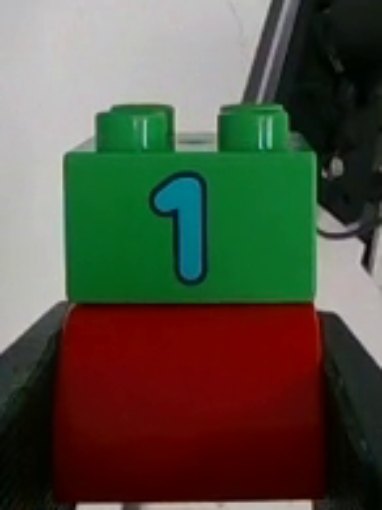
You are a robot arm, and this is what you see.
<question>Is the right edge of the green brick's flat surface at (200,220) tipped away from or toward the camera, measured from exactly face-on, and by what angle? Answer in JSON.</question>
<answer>{"direction": "toward", "degrees": 3}</answer>
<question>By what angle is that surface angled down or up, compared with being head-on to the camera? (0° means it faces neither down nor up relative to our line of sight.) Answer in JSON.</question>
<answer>{"direction": "down", "degrees": 2}</answer>
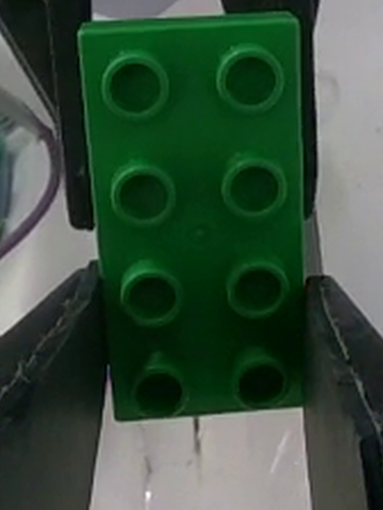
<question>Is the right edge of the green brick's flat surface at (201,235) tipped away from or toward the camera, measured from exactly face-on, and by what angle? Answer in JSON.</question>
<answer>{"direction": "none", "degrees": 0}</answer>
